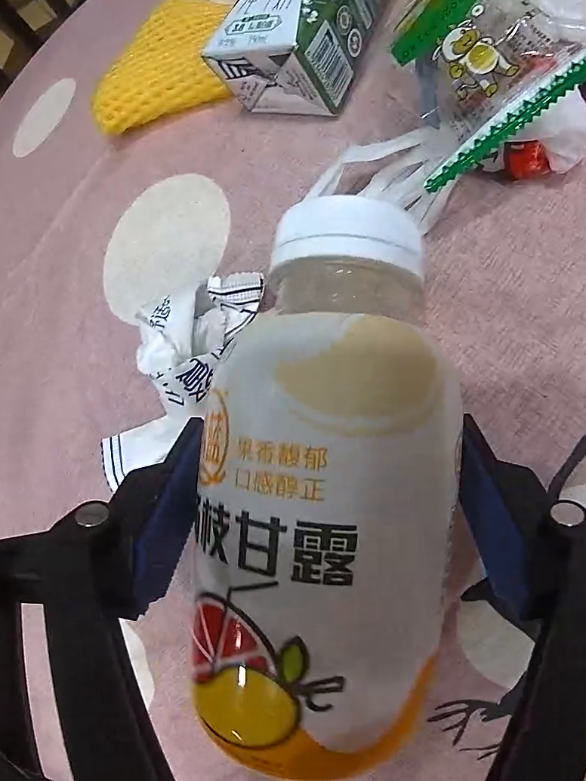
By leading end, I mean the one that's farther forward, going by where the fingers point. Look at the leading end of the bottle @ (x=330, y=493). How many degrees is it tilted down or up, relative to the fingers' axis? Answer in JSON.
{"direction": "up", "degrees": 52}
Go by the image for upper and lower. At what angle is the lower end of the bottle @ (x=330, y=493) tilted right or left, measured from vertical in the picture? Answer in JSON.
{"direction": "left", "degrees": 4}
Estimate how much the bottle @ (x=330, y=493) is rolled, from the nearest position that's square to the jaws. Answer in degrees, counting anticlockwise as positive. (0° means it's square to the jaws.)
-4
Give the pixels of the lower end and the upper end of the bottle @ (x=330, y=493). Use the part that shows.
(x=311, y=780) and (x=347, y=195)
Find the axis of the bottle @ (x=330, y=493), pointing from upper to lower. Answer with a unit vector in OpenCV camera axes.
x=-0.08, y=0.97, z=-0.21
